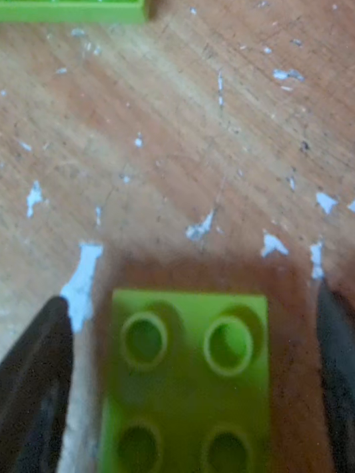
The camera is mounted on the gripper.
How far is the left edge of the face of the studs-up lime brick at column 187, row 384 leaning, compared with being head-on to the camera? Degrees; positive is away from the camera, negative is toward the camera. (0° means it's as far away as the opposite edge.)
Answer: 4
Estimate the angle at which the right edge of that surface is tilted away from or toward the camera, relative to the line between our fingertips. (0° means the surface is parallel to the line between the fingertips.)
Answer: 3 degrees toward the camera
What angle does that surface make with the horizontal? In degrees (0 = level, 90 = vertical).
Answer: 1 degree
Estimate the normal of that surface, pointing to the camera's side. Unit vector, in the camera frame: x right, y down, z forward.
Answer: [-0.09, -0.06, -0.99]
